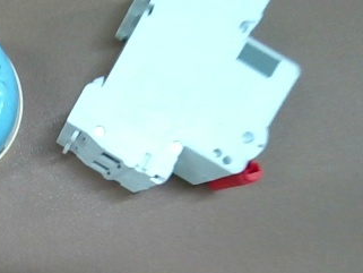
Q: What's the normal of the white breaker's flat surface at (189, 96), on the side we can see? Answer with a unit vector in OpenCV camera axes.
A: (0.37, -0.22, -0.90)
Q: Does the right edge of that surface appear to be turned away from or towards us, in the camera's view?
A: away
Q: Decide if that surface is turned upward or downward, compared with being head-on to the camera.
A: up
